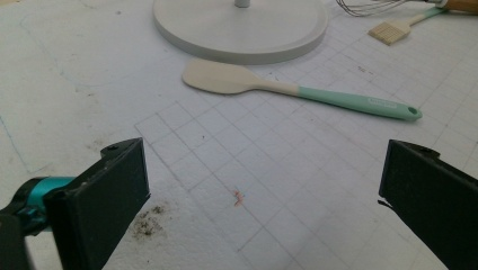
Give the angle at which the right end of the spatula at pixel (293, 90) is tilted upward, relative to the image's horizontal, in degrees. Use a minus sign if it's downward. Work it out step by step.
Ends: right (421, 115); left (182, 70)
Result: -11
